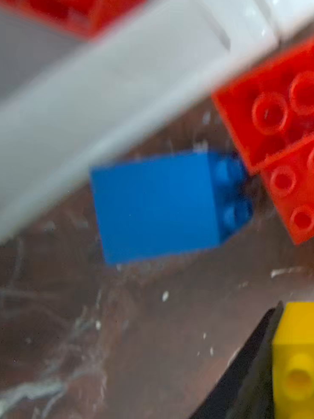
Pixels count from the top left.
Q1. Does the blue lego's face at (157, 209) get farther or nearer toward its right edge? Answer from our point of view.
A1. Nearer

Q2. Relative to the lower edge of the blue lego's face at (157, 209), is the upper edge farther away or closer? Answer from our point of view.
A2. Closer

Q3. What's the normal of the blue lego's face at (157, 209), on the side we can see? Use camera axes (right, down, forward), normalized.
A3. x=-0.49, y=0.18, z=-0.85

